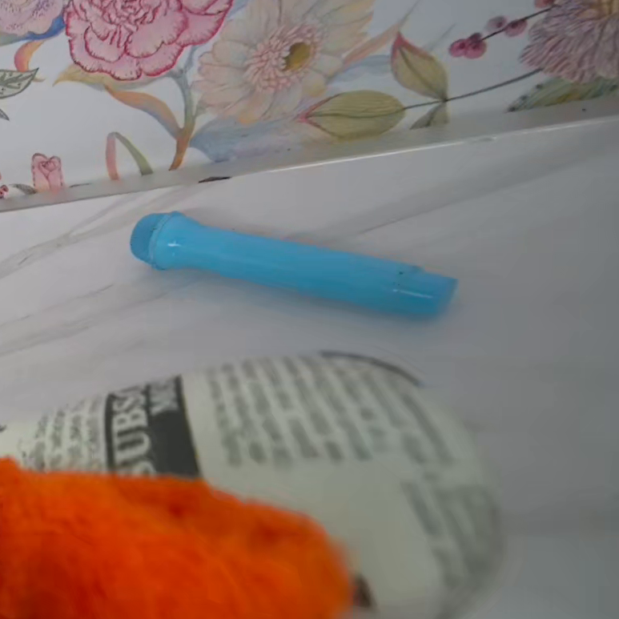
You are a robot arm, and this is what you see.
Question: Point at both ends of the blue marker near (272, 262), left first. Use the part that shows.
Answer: (132, 232) and (450, 300)

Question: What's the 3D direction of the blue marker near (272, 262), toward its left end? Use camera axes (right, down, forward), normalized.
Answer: (-0.89, -0.33, 0.30)

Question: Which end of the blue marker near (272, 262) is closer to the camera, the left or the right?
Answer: Right.

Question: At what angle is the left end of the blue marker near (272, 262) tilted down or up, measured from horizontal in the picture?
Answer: Up by 12 degrees.

